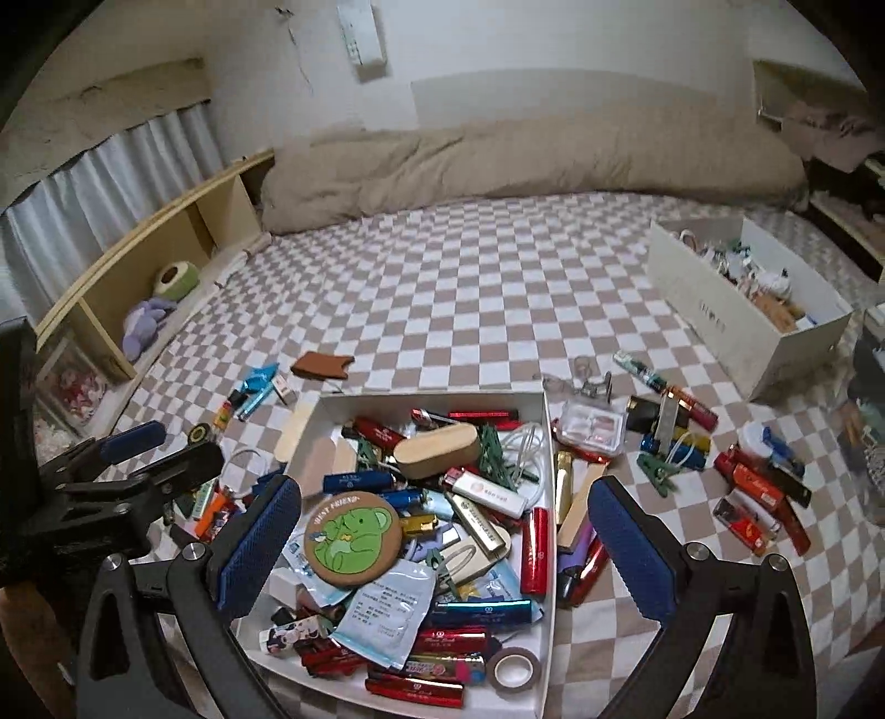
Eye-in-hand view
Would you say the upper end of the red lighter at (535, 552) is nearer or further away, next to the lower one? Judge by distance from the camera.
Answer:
Further away
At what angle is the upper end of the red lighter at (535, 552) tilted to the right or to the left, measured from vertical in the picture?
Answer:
Right by 1 deg
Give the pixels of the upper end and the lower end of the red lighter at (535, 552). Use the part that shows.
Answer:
(535, 506) and (533, 597)
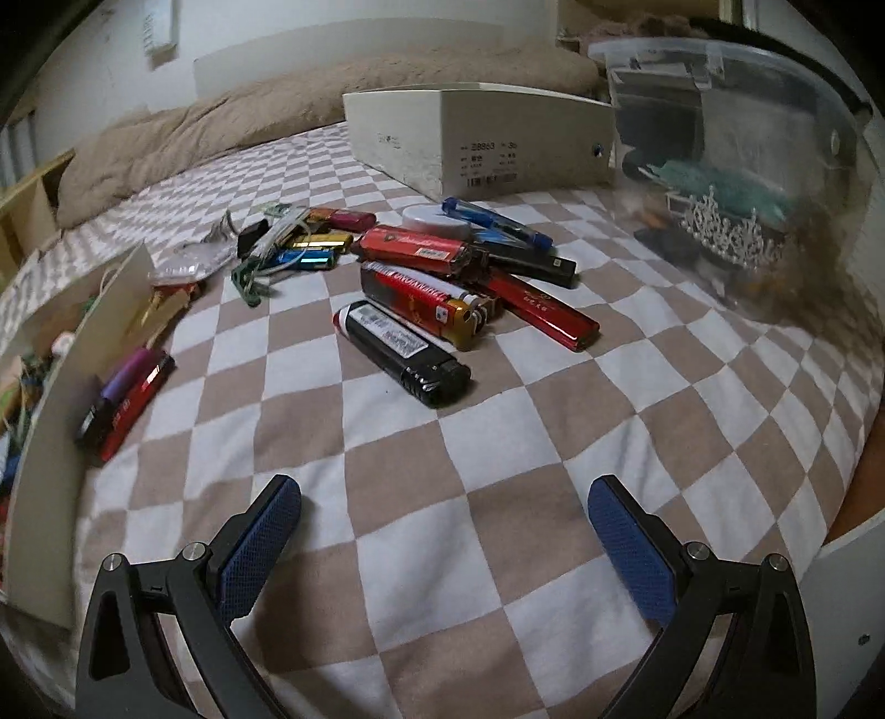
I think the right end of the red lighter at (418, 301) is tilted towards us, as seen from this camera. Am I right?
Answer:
Yes
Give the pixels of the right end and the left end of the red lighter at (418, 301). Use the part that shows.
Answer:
(476, 334) and (358, 269)
